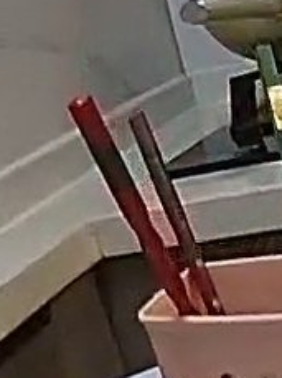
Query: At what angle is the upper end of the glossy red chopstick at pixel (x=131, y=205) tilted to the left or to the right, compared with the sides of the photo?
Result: 27° left
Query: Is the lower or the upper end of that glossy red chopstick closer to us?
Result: upper
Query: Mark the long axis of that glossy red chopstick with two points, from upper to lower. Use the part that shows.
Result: (x=77, y=97) and (x=188, y=314)
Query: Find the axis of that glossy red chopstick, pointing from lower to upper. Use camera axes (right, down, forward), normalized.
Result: [-0.40, -0.78, -0.47]
